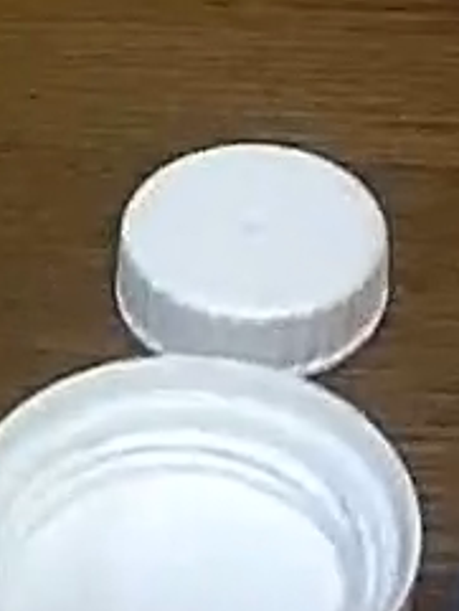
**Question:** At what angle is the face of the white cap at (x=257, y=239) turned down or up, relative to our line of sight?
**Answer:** 46° up.

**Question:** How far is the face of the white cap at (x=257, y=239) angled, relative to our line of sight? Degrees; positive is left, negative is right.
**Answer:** -1

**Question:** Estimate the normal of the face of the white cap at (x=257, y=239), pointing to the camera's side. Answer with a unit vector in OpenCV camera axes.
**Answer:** [0.00, -0.70, -0.72]

